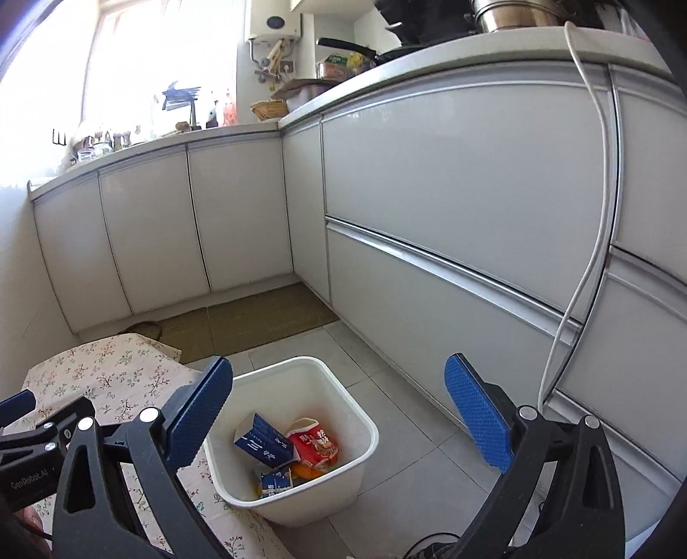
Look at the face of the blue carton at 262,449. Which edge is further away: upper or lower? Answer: lower
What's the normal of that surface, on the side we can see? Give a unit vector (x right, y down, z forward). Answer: x=0.36, y=0.10, z=-0.93
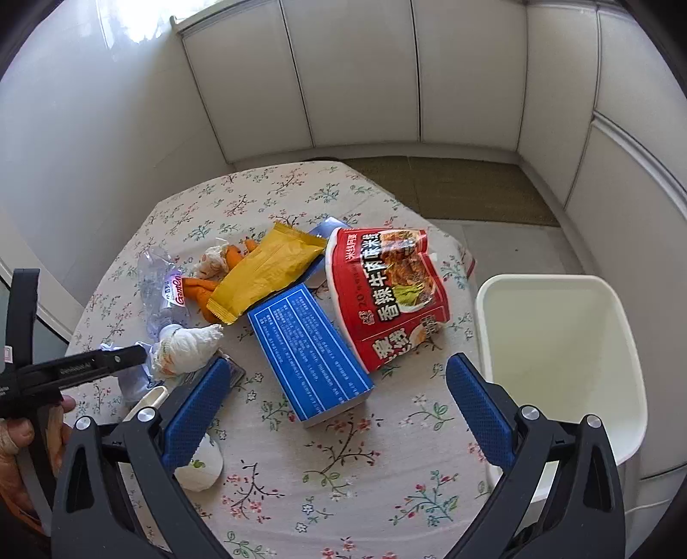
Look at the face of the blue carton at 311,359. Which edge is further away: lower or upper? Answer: upper
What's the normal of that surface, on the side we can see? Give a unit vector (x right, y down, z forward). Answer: x=-0.14, y=-0.61, z=-0.78
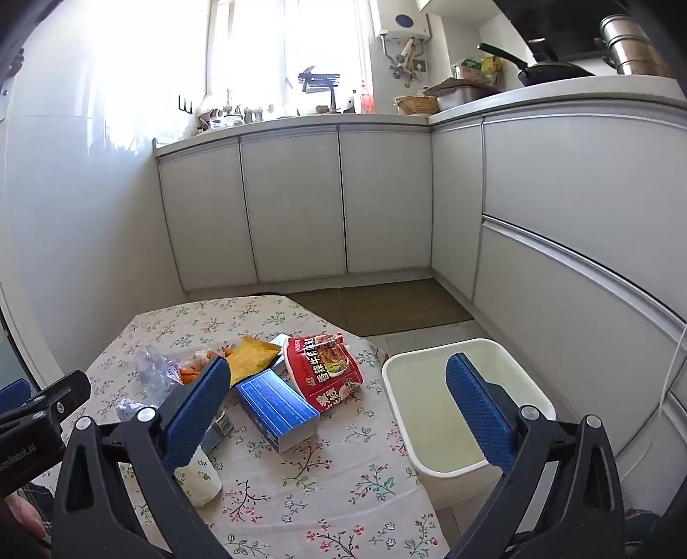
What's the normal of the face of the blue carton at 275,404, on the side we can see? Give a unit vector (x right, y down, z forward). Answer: x=-0.07, y=-0.91, z=-0.42
